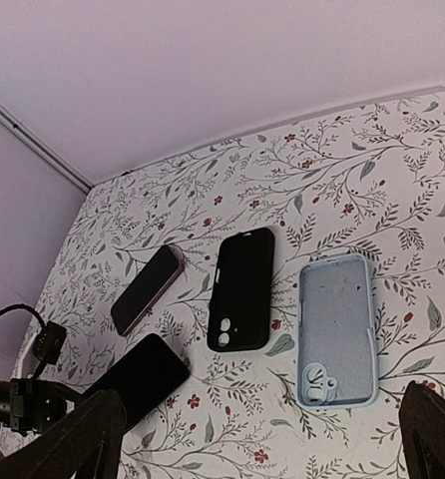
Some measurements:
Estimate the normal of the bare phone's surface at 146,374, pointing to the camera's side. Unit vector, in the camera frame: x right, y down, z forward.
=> [-0.08, -0.40, -0.91]
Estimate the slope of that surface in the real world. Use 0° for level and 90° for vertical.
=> 33°.
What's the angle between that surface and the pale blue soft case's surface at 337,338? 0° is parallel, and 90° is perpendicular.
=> 32°.
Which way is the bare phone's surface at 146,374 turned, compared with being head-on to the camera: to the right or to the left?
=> To the left.
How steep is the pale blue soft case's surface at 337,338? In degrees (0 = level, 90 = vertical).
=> 0°.
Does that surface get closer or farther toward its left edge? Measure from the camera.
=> Farther.
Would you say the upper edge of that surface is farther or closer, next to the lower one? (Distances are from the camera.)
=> Farther.
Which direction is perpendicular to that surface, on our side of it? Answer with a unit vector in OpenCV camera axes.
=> [-0.56, -0.51, -0.65]
